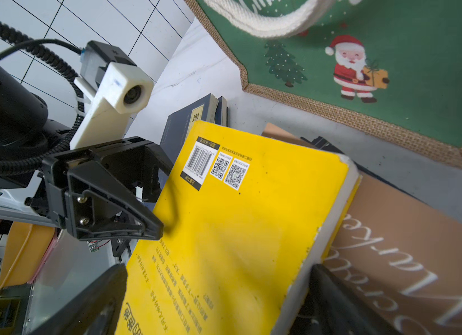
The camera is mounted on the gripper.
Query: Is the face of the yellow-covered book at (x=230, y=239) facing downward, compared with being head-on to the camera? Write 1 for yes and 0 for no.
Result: 0
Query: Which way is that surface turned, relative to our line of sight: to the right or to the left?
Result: Left
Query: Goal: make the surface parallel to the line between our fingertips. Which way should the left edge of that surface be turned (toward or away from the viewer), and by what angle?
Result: Turn it 40° toward the viewer
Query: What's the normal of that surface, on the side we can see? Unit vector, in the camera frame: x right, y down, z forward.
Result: (-0.60, -0.38, -0.70)
